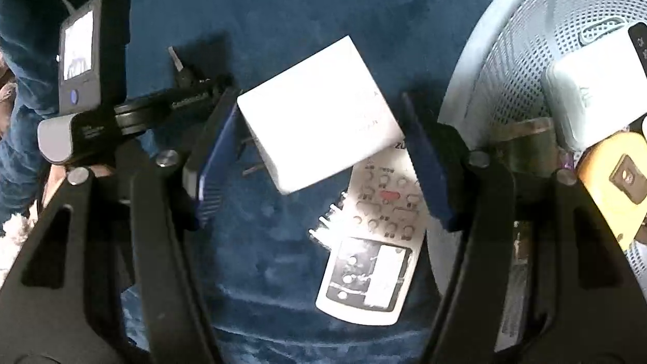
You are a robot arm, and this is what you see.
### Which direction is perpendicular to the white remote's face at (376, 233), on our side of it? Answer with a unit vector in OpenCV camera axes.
x=-0.33, y=0.03, z=-0.94

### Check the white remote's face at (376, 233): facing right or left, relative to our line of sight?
left

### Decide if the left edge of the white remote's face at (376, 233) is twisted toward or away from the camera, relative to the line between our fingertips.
away

